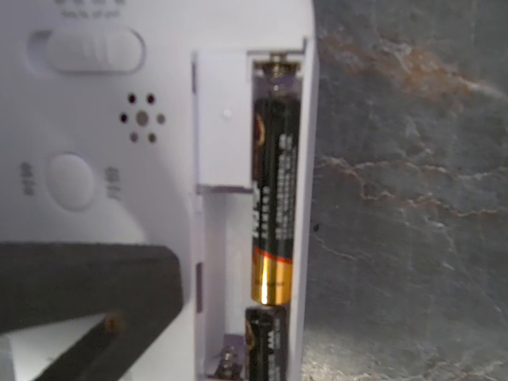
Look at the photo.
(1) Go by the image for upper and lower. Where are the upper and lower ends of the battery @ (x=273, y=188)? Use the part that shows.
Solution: (x=275, y=55) and (x=270, y=305)
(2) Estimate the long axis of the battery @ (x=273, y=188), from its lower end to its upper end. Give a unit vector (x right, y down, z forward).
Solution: x=0.02, y=-1.00, z=0.07
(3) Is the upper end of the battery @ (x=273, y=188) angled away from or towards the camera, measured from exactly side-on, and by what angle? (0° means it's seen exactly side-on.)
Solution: Away from the camera by 5°.
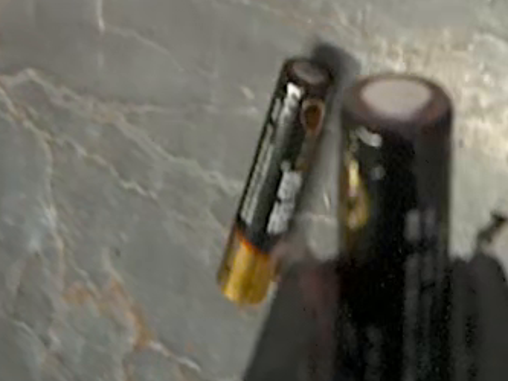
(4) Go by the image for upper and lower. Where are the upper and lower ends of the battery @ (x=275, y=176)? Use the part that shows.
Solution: (x=314, y=59) and (x=234, y=303)
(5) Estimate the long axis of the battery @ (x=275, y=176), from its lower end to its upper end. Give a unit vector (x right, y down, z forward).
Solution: x=0.29, y=-0.82, z=-0.50
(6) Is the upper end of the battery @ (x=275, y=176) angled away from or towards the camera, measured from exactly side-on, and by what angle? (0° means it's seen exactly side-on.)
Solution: Towards the camera by 29°.
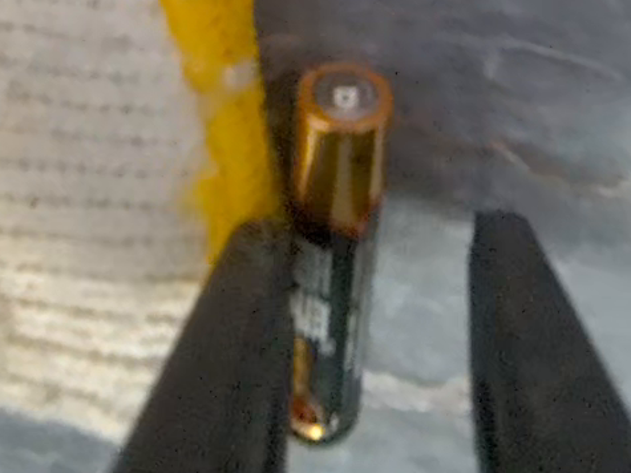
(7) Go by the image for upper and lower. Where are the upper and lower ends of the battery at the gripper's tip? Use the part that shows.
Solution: (x=350, y=63) and (x=322, y=445)
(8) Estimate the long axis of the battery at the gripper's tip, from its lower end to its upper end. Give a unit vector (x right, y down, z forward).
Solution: x=0.05, y=-0.76, z=-0.64
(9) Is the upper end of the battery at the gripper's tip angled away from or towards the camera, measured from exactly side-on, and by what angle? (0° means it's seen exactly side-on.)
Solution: Towards the camera by 41°.
